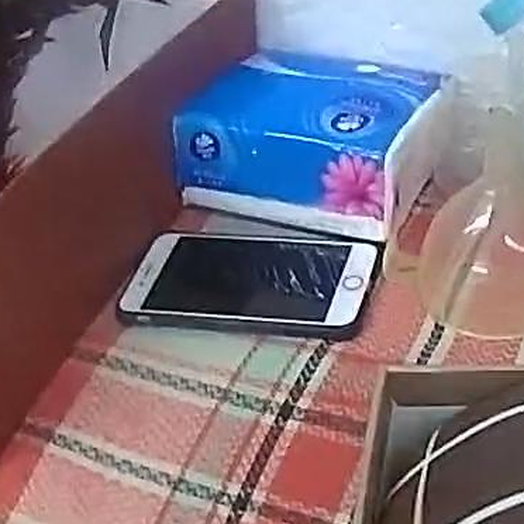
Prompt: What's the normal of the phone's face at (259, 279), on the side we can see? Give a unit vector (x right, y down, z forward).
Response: x=-0.18, y=-0.76, z=-0.63

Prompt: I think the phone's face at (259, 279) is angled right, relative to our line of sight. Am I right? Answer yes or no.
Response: No

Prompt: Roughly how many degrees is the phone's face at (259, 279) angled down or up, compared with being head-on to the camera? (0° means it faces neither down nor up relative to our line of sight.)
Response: Up by 49°

